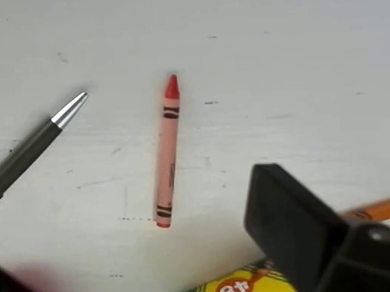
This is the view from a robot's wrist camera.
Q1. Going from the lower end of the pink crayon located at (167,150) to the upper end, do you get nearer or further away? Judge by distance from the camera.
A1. Nearer.

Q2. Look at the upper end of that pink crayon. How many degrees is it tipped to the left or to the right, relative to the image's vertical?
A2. Right by 4°.

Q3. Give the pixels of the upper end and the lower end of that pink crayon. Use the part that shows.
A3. (172,74) and (162,227)

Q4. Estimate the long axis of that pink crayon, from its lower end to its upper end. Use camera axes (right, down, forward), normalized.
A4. (0.08, -0.98, -0.21)

